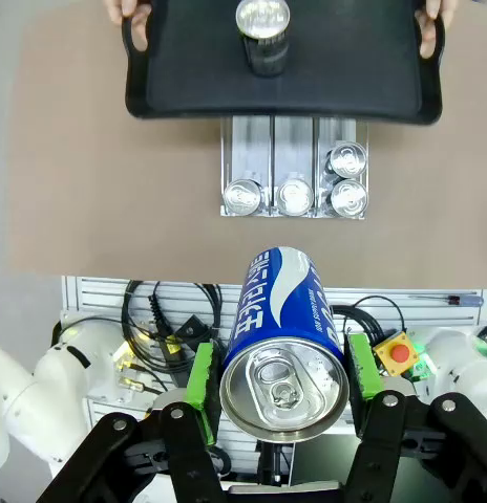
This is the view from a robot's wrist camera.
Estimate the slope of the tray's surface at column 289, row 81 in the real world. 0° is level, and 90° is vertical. 2 degrees.
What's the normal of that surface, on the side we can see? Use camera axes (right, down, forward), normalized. x=-0.12, y=0.13, z=-0.98
